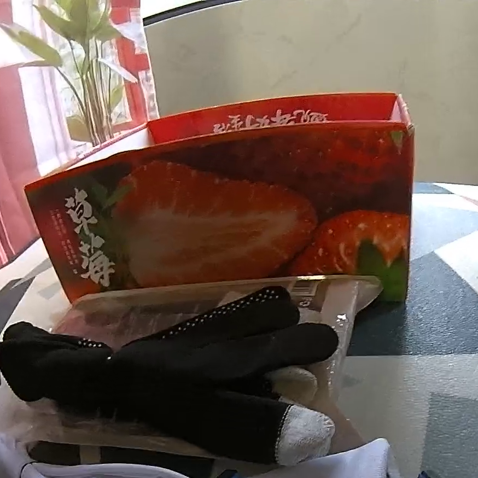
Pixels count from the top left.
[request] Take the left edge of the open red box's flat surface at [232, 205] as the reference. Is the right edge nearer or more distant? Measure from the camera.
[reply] nearer
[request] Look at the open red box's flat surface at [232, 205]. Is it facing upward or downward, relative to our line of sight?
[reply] down
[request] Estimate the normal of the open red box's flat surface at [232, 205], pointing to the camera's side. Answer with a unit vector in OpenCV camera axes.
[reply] [-0.31, 0.43, -0.85]
